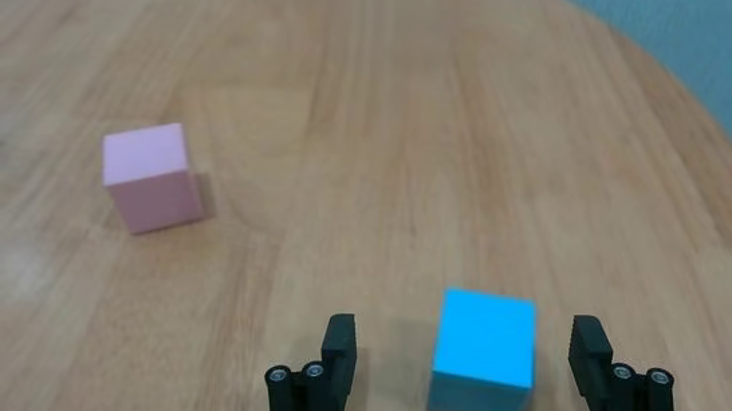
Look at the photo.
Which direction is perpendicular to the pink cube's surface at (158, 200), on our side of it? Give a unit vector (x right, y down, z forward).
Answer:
(0.33, 0.69, -0.64)
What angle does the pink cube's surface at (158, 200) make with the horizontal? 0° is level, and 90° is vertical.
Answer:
90 degrees
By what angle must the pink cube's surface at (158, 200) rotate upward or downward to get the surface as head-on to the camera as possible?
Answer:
turn it 44 degrees upward
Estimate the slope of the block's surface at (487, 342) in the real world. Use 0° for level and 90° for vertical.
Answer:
1 degree
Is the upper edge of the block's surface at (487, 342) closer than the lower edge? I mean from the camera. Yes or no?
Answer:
no
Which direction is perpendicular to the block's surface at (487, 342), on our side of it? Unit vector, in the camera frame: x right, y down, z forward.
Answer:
(-0.02, -0.66, -0.75)
